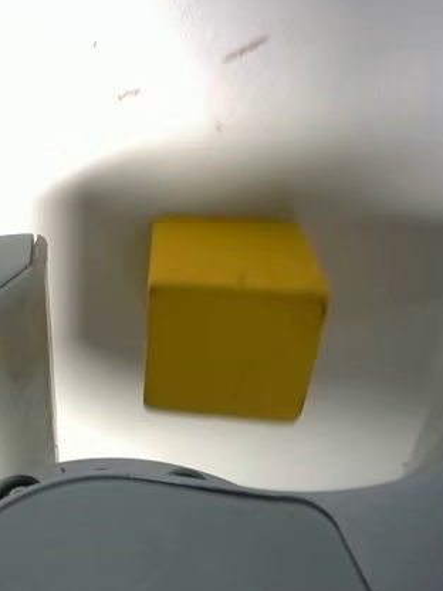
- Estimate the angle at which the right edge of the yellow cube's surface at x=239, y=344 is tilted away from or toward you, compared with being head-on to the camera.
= 9° away
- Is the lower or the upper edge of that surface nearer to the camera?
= upper
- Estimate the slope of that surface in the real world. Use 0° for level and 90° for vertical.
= 5°
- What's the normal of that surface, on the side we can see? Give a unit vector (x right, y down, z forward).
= x=0.11, y=0.46, z=-0.88
